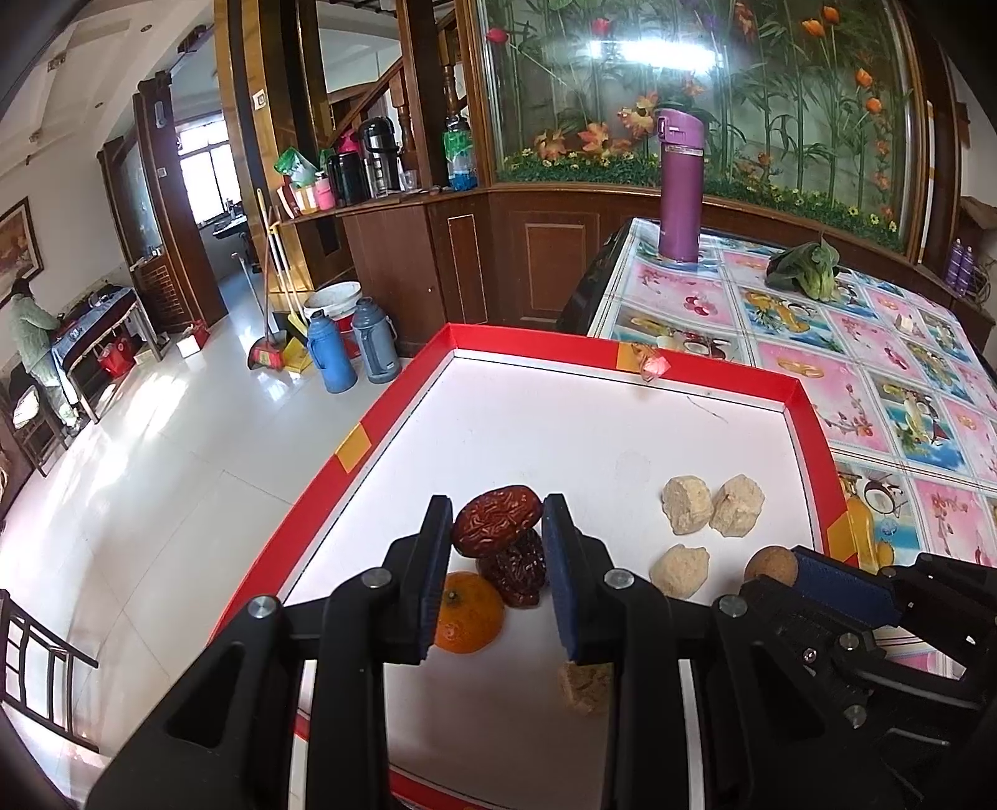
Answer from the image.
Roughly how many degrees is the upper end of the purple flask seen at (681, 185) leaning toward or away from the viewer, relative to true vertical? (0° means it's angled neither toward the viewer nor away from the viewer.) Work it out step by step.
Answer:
Ends: upper (680, 110); lower (677, 260)
Axis, lower to upper (right, down, forward): [-0.11, -0.76, -0.64]
Up: [-0.08, -0.76, -0.64]
Result: toward by 1°
